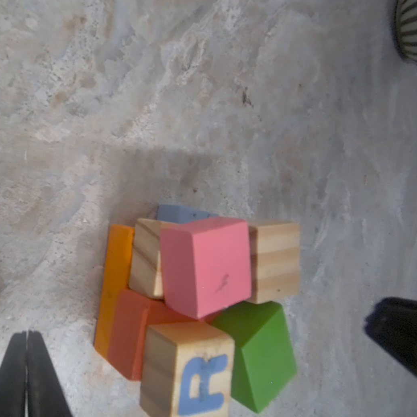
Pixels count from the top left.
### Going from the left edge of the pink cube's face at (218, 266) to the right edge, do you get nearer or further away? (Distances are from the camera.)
Further away

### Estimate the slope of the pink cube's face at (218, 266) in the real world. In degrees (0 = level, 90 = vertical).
2°

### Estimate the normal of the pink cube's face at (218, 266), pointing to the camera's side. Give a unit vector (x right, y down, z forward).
[0.81, 0.05, -0.58]

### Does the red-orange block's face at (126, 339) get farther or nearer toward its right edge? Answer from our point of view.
Nearer

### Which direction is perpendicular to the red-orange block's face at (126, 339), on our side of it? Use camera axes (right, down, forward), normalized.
[-0.52, -0.17, -0.84]

